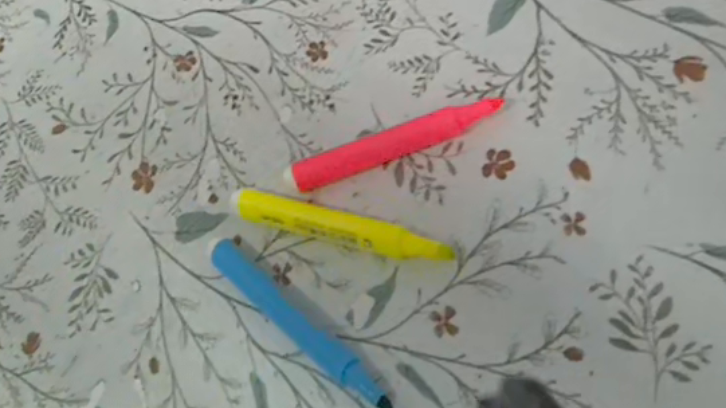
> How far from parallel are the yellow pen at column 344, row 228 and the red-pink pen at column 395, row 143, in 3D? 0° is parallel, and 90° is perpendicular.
32 degrees.
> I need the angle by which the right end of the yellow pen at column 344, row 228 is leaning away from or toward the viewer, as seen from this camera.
20 degrees toward.
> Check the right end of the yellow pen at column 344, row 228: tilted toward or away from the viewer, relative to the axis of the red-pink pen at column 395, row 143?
Toward.
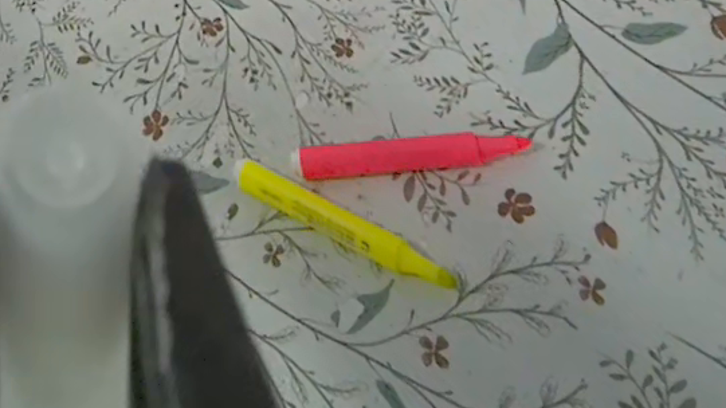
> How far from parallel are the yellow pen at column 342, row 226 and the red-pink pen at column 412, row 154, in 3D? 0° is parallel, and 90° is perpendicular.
31 degrees.
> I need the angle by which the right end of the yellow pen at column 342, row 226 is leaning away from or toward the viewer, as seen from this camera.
21 degrees toward.
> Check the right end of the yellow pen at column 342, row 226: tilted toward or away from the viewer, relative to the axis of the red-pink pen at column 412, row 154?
Toward.
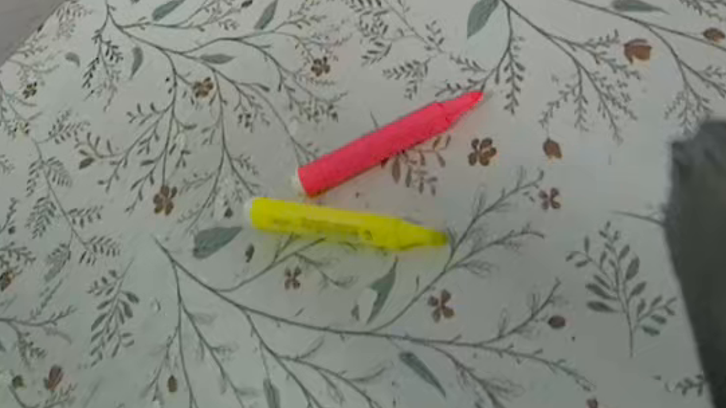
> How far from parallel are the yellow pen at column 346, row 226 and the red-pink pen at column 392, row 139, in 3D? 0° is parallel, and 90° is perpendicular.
32 degrees.
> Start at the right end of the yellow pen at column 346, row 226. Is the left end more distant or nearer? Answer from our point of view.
More distant.
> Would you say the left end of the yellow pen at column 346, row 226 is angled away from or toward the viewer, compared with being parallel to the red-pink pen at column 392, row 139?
Away.
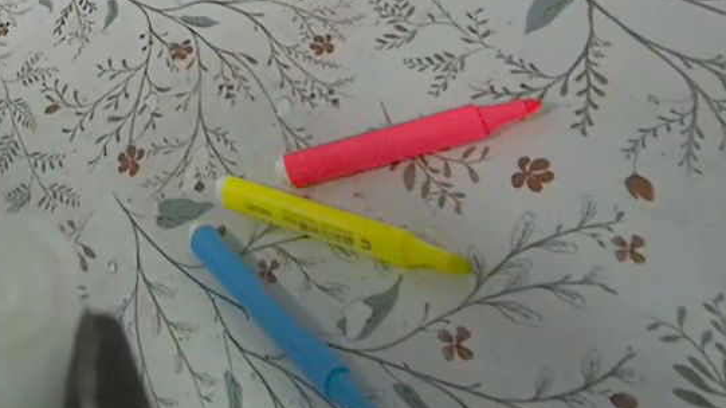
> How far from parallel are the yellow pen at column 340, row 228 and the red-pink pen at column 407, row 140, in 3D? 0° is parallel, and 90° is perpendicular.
32 degrees.
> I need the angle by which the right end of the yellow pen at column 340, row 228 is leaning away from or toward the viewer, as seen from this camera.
25 degrees toward.
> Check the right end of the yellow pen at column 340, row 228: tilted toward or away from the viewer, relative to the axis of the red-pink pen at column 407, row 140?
Toward.
